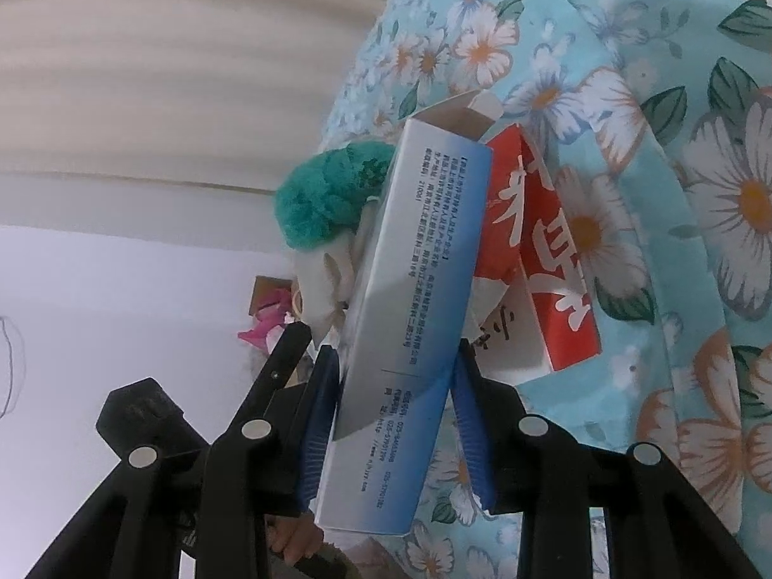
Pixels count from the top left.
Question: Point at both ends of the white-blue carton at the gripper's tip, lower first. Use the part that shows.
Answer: [360, 535] and [456, 85]

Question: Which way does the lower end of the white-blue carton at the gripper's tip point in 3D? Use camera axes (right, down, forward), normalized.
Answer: [-0.22, 0.96, -0.17]

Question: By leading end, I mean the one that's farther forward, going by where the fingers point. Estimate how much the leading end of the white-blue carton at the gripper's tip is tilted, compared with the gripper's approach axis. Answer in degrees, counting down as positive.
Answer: -61

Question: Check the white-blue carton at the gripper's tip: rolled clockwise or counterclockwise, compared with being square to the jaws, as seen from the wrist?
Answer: clockwise

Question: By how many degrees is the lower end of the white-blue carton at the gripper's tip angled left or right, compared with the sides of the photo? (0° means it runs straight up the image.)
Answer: 12 deg left

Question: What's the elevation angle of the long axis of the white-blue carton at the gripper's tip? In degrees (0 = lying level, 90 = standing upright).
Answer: 11 deg

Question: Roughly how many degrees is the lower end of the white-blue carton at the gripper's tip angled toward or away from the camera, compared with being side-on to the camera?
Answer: 11 deg toward the camera

